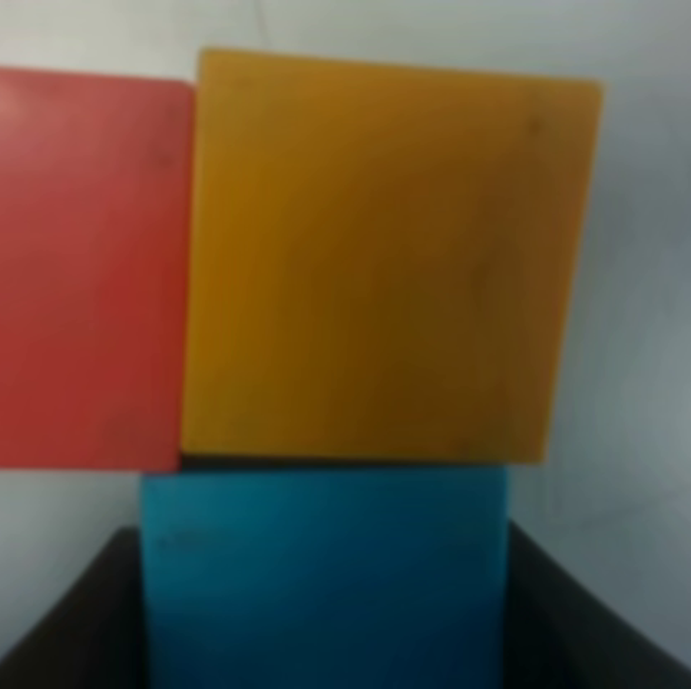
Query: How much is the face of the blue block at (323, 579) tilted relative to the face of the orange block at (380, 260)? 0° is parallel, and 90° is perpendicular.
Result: 3 degrees.
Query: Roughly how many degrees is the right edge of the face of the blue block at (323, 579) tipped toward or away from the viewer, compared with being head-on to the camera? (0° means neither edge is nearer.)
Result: Away from the viewer by 8 degrees.
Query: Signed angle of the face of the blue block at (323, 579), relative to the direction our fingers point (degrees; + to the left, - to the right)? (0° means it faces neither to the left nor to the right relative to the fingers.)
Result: -3
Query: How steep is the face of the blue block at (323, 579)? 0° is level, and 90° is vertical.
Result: 4 degrees.
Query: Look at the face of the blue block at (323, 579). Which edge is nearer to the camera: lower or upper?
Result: The upper edge.
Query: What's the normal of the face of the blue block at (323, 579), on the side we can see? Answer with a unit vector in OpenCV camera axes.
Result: x=0.15, y=0.14, z=-0.98
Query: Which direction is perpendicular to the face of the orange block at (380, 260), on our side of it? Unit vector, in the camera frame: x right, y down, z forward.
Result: x=0.13, y=0.19, z=-0.97
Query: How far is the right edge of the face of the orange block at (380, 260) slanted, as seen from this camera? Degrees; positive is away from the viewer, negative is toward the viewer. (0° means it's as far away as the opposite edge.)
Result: 10
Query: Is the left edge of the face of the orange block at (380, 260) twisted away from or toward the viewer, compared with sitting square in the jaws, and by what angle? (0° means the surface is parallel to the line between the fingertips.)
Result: Toward the viewer by 1 degree.
